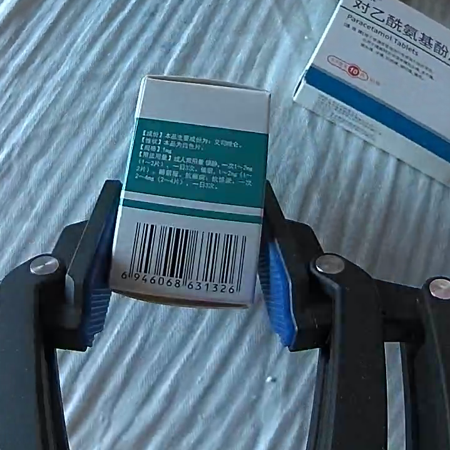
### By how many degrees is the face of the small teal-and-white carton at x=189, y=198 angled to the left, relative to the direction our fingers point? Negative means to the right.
3

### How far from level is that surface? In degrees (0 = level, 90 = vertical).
4 deg.

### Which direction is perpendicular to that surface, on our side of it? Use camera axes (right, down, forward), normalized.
x=0.06, y=-0.07, z=-1.00

